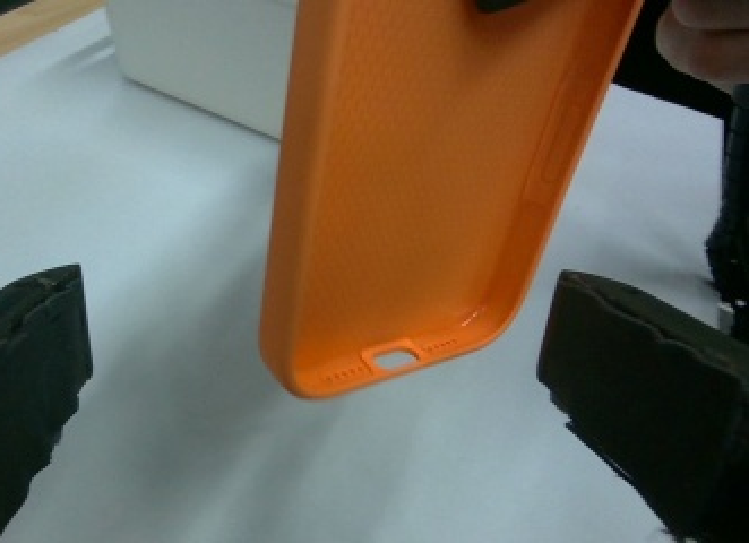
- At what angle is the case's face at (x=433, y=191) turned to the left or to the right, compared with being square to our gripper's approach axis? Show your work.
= Normal (right, down, forward): x=0.61, y=0.43, z=-0.67
Fingers: x=-0.20, y=-0.30, z=0.93
Result: to the right by 27 degrees
